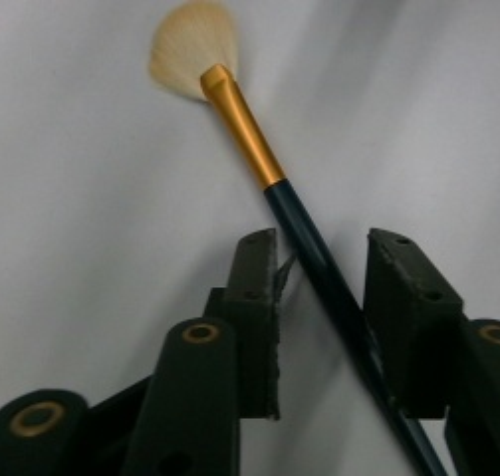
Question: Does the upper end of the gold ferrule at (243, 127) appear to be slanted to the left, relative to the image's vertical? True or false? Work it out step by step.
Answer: Ends: upper (210, 68); lower (274, 183)
Result: true

